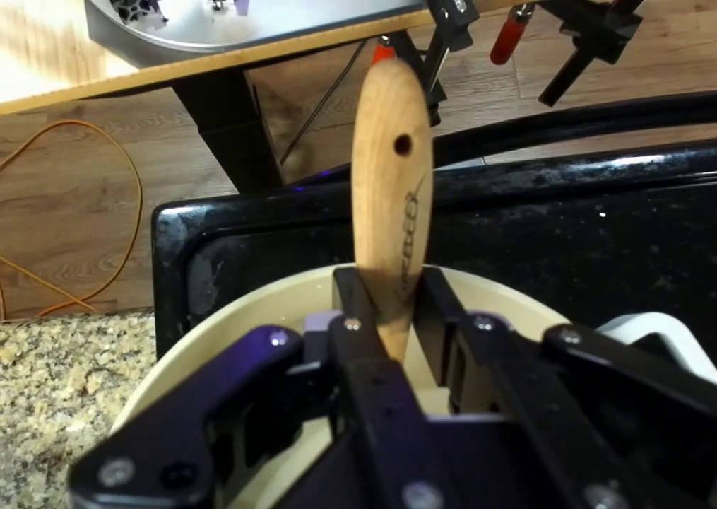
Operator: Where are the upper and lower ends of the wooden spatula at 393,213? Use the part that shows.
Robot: 395,58 and 391,361
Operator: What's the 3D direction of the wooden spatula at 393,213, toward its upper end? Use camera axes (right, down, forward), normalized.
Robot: x=-0.01, y=-0.94, z=-0.33
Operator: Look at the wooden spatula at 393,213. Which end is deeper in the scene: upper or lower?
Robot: the lower end
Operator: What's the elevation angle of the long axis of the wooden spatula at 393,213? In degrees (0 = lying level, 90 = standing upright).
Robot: 27°
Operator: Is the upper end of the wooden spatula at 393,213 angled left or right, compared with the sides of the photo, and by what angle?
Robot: 1° right
